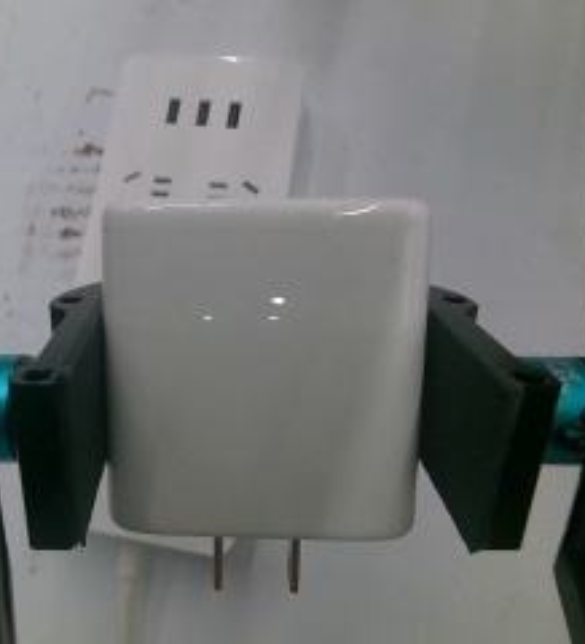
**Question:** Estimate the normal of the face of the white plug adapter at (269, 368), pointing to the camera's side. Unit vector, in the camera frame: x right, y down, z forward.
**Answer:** [0.10, 0.13, -0.99]

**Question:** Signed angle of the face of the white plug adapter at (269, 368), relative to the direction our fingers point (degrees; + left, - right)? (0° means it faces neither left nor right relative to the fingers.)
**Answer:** 3

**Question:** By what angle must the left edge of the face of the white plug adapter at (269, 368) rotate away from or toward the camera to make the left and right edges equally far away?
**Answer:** Turn it 3 degrees away from the camera

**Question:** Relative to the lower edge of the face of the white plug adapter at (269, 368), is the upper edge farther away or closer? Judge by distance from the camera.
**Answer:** Closer

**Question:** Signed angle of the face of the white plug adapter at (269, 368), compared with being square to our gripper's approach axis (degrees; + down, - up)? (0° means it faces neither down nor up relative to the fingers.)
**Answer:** -10

